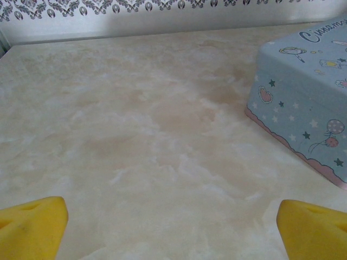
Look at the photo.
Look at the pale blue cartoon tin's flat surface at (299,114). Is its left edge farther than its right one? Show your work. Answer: Normal (right, down, forward): x=-0.86, y=0.40, z=-0.32
Result: Yes.
